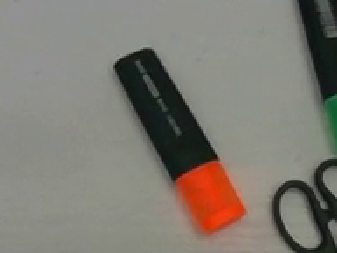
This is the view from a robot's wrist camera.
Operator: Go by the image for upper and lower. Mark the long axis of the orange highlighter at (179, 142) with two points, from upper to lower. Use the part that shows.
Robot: (129, 55) and (227, 225)
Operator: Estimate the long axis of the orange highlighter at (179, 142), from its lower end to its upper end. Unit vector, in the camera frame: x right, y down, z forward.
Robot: [-0.46, -0.82, 0.33]
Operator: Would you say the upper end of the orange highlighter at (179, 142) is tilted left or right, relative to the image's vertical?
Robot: left
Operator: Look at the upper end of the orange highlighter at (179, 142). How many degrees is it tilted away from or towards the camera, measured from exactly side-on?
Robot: 18° away
